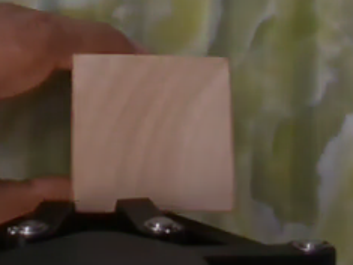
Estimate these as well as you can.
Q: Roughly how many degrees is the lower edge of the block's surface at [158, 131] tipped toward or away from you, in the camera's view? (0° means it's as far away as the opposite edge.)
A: Toward by 2°.
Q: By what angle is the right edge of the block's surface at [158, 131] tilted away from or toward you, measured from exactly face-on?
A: Away by 9°.
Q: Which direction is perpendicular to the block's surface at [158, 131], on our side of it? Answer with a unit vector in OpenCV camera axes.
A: (0.19, -0.04, -0.98)
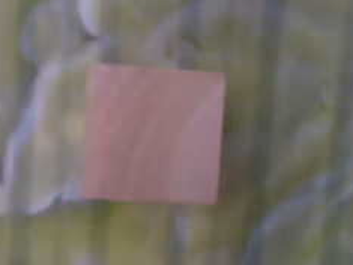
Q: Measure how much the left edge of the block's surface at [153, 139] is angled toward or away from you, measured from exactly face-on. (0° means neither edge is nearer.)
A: Toward by 4°.
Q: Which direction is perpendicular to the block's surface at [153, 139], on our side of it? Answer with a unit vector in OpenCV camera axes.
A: (0.10, 0.01, -0.99)
